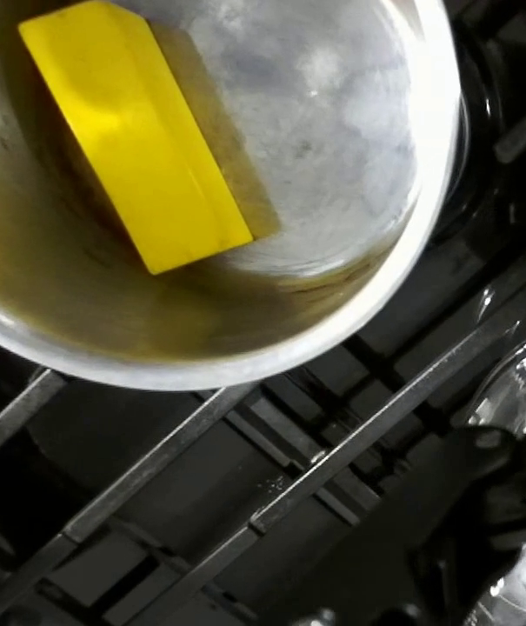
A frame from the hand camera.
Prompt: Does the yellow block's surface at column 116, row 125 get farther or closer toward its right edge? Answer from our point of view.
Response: Closer

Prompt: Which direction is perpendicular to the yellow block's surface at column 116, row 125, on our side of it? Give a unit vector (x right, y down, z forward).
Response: x=-0.11, y=0.14, z=-0.98

